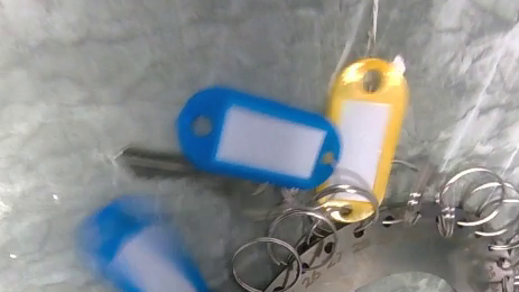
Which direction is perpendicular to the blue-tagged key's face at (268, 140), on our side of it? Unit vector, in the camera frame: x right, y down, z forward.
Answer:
x=0.36, y=0.16, z=-0.92
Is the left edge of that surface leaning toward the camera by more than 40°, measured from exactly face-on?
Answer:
No.
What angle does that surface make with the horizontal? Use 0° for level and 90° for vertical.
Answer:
4°.
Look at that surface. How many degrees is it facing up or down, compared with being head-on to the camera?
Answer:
10° down.
